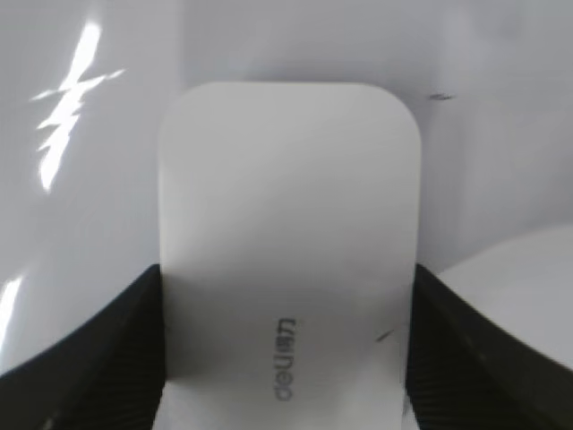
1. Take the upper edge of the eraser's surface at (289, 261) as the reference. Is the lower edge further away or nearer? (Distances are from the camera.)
further away
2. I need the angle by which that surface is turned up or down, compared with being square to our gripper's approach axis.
up by 17 deg
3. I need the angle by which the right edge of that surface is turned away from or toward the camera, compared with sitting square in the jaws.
toward by 2 deg
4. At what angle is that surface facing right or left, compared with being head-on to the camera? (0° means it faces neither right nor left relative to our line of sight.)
0 deg
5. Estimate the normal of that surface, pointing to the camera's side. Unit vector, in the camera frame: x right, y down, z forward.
(-0.01, 0.17, -0.98)
